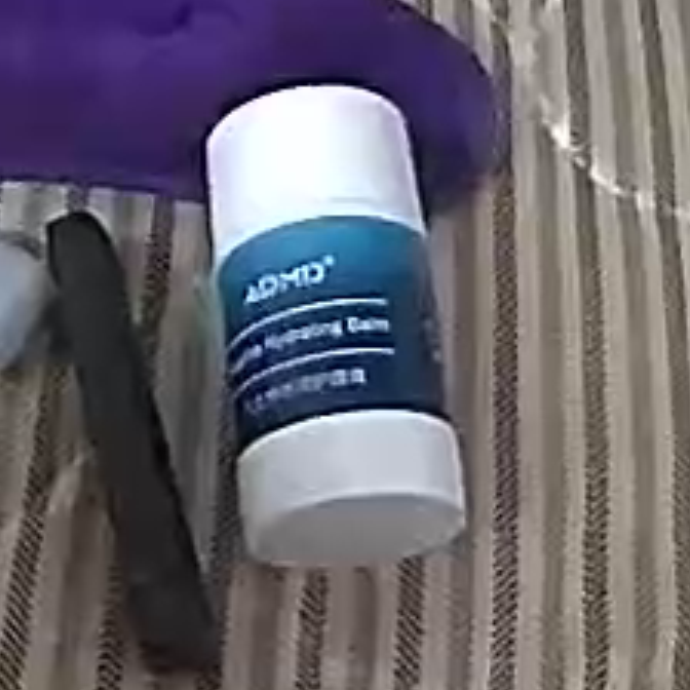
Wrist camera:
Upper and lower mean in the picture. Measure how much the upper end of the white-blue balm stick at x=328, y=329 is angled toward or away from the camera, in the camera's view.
24 degrees away.
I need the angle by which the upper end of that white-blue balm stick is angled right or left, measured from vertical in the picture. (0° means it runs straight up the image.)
6 degrees left.
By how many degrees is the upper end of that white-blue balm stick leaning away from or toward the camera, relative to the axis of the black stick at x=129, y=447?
3 degrees away.
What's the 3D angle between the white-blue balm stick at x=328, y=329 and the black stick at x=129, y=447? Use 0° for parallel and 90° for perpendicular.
11 degrees.
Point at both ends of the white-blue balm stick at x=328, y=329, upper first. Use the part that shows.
x=302, y=86 and x=351, y=572
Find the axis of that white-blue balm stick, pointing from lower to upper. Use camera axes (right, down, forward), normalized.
(-0.10, -0.91, 0.40)
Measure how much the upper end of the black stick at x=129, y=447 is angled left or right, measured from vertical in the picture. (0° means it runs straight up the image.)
14 degrees left.
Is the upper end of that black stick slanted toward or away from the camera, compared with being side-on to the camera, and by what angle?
19 degrees away.
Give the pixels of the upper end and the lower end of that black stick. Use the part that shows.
x=69, y=210 and x=188, y=684
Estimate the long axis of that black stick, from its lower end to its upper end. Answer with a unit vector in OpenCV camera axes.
(-0.29, -0.89, 0.35)
